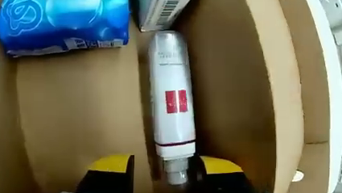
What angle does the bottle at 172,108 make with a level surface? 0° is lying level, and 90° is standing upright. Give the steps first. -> Ends: upper 167,30; lower 176,184
Axis, lower to upper (right, down, forward): (-0.06, -1.00, -0.01)
Up: (0.36, -0.07, -0.93)
Result: 3°
